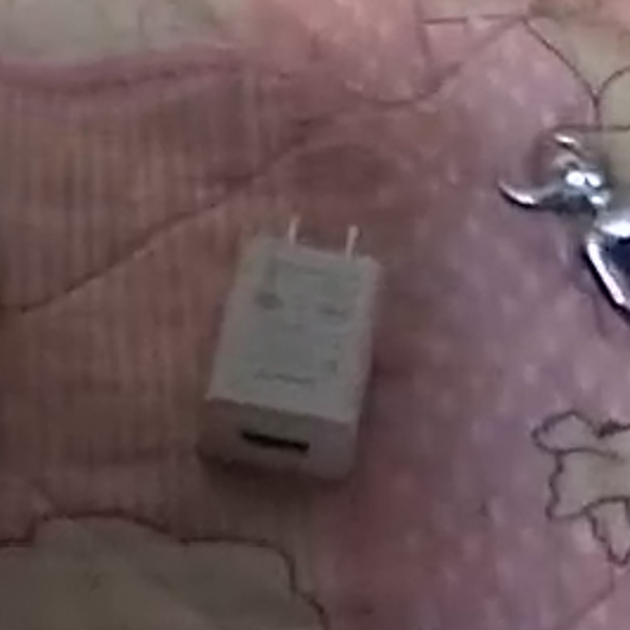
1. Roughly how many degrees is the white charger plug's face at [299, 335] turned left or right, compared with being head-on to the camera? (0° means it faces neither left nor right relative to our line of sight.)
Right by 8 deg
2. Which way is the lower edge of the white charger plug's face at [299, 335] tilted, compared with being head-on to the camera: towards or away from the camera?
Towards
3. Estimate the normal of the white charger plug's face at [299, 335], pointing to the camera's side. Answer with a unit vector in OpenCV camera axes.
[0.11, -0.61, -0.78]
